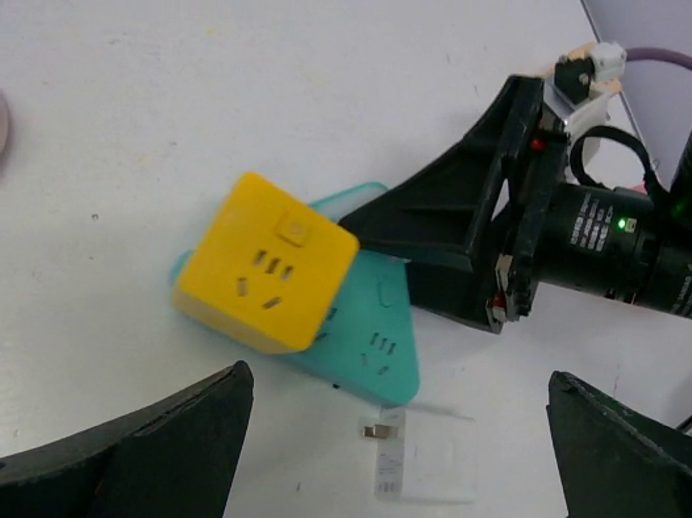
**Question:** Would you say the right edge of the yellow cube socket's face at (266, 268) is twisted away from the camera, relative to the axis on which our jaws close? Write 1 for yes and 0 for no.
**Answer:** 1

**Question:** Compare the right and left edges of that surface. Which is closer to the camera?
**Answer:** the left edge

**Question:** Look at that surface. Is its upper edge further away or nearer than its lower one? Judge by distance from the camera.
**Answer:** further away

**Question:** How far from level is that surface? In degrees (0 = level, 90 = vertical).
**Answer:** 12°

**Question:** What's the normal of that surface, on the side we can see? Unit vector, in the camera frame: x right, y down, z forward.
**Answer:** (0.35, -0.21, -0.91)

